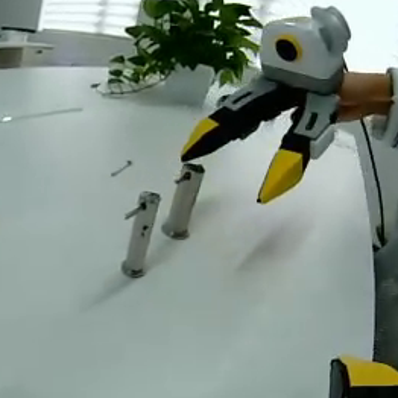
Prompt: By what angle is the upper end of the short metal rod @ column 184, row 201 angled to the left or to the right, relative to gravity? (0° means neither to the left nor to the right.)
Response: 0°

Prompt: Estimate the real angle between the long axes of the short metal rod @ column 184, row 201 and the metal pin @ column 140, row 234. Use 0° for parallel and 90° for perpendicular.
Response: 3°

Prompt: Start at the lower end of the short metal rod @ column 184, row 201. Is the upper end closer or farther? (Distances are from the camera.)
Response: closer

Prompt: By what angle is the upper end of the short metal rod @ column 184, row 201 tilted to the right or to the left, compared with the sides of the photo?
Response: 17° to the right

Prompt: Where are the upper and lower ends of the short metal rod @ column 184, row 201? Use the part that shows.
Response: column 195, row 164 and column 172, row 237

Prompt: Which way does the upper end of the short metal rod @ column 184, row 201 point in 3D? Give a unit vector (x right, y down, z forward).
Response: (0.29, -0.86, -0.41)

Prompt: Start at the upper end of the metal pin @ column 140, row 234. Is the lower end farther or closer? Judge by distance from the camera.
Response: farther

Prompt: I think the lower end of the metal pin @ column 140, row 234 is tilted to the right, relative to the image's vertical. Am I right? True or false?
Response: false

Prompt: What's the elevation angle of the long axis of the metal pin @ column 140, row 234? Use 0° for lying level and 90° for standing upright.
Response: 88°

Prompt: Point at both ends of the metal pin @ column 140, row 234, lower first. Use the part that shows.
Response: column 132, row 277 and column 149, row 191

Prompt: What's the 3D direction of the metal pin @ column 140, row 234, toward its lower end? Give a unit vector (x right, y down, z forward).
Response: (-0.26, 0.86, 0.45)

